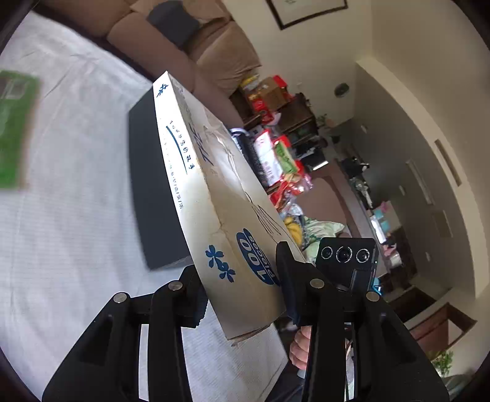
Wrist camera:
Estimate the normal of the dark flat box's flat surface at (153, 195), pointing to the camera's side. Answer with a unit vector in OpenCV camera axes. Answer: x=-0.43, y=-0.11, z=-0.89
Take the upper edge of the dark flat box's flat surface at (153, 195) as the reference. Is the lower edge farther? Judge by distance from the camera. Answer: Nope
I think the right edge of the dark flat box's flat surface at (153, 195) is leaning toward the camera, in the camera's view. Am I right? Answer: Yep
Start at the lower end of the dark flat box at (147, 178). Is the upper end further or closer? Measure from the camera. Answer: Further
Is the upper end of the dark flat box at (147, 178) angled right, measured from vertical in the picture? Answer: Nope
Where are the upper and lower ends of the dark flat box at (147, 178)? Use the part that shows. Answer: (140, 88) and (169, 265)
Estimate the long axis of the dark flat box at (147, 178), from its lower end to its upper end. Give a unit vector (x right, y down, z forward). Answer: x=-0.37, y=-0.88, z=0.29
